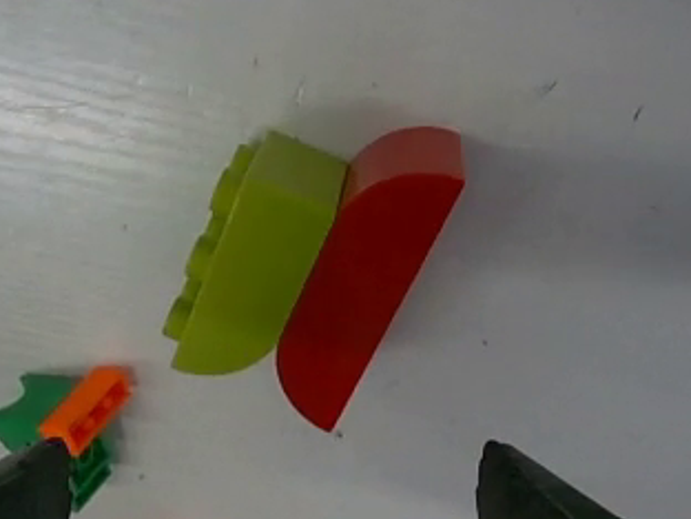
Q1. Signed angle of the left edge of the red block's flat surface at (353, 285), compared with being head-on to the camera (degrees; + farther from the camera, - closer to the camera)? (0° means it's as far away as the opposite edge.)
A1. 3

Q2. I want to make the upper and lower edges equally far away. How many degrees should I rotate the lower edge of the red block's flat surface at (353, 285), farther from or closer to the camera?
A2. Turn it 26° closer to the camera

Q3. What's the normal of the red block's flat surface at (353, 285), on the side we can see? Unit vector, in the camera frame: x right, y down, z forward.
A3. (-0.05, 0.42, -0.91)

